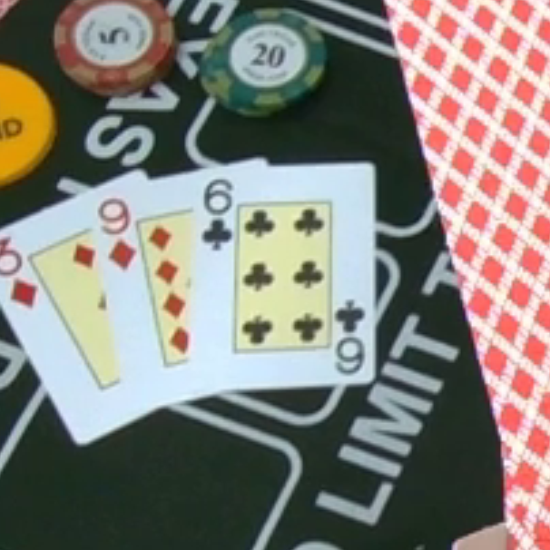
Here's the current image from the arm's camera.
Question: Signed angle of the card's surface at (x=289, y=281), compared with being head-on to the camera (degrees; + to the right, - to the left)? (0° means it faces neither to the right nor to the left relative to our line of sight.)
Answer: -22

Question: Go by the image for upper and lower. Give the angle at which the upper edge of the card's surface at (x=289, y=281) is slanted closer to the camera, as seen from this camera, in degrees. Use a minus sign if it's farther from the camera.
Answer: -27

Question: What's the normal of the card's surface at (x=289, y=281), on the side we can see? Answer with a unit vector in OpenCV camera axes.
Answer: (-0.35, -0.43, -0.83)

